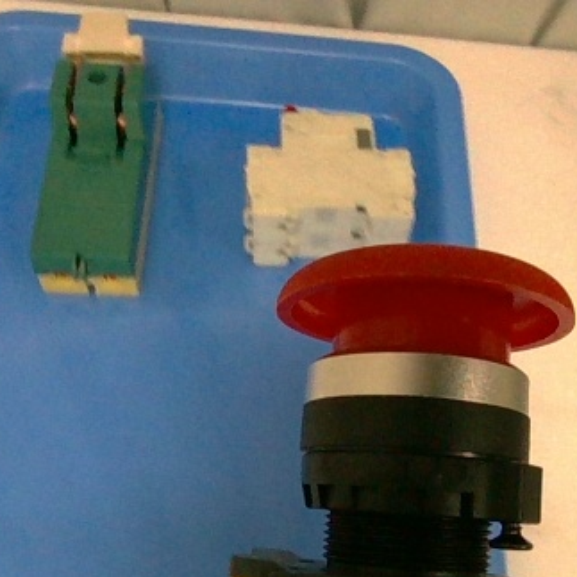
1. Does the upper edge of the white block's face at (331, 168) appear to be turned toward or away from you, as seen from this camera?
away from me
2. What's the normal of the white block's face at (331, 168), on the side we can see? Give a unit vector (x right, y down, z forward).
[0.04, -0.61, -0.79]
